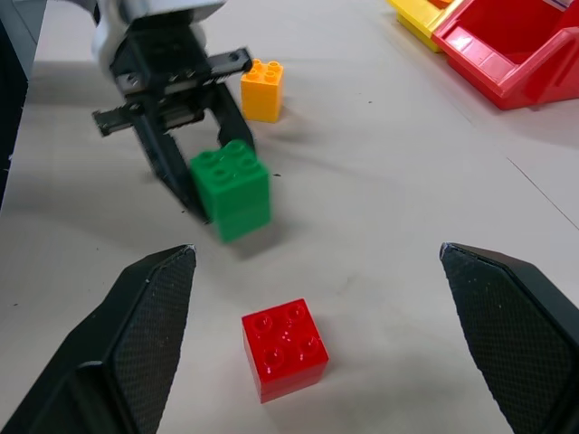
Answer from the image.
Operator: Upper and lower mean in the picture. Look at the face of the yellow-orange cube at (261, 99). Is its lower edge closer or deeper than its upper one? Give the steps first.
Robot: Normal (right, down, forward): (-0.08, 0.77, -0.63)
Result: deeper
